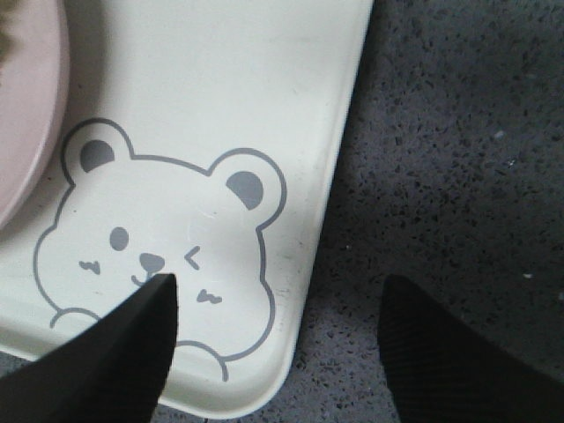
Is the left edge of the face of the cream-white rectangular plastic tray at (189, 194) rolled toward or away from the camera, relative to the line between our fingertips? Away
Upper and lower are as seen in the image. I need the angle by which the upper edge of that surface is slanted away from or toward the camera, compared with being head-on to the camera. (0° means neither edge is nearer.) 2 degrees toward
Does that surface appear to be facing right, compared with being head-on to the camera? Nope
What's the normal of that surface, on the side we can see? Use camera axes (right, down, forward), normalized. [-0.20, 0.07, -0.98]
